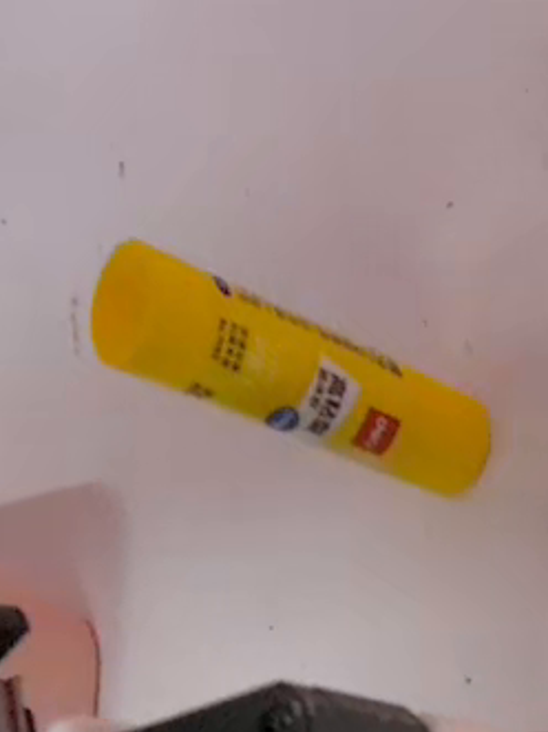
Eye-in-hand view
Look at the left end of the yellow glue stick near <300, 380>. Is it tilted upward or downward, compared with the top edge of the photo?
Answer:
Upward
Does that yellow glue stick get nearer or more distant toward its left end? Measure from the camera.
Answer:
Nearer
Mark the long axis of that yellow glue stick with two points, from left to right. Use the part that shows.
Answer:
<95, 289> and <486, 463>
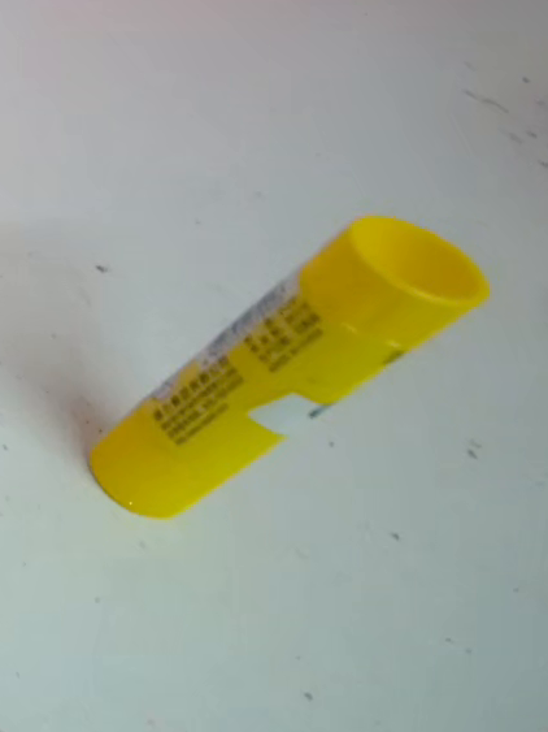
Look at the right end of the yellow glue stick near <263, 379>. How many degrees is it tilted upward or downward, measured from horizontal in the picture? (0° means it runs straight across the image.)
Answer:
38 degrees upward
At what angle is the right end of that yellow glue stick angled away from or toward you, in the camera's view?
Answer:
34 degrees toward me
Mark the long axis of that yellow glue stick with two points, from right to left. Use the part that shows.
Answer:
<441, 238> and <112, 498>
